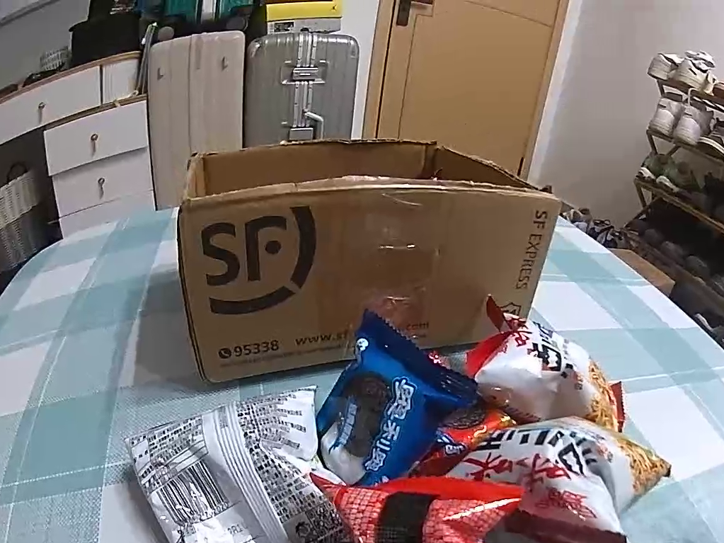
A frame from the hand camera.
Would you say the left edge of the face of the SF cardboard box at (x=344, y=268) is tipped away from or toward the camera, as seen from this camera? Toward.
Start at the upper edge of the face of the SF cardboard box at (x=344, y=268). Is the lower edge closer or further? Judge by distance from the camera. Further.
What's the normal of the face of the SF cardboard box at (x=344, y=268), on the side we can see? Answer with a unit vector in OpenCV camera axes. (0.25, 0.36, -0.90)
